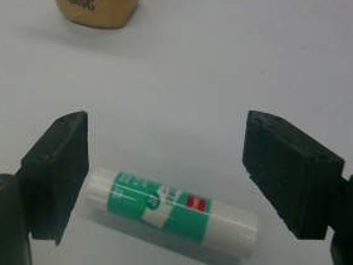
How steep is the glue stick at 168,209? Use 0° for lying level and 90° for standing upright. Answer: 2 degrees
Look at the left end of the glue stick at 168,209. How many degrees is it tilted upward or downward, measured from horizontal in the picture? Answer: up by 19 degrees
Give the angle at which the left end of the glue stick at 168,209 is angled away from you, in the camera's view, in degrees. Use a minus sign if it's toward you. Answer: 2
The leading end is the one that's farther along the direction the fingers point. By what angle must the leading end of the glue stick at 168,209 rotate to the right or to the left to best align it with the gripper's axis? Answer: turn it right by 73 degrees
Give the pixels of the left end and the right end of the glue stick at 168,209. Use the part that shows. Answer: 89,181 and 256,240
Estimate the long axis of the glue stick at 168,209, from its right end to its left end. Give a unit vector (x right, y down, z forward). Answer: (-0.96, -0.28, 0.07)
